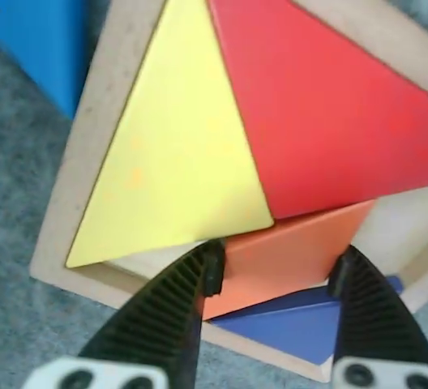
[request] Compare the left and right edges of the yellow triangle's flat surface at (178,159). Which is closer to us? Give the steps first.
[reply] Normal (right, down, forward): [-0.13, 0.56, -0.82]
Result: the right edge
